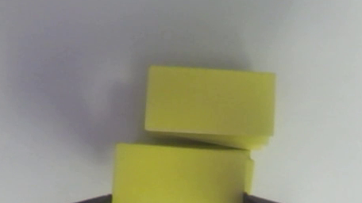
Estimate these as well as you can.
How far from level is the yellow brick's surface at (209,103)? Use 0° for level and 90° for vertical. 4°
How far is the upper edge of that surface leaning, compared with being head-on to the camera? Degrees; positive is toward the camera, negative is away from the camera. -1
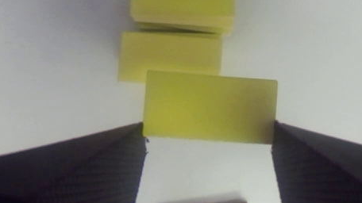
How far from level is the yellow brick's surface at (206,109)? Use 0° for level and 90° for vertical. 1°
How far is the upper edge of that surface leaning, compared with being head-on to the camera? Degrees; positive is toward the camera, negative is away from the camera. 4
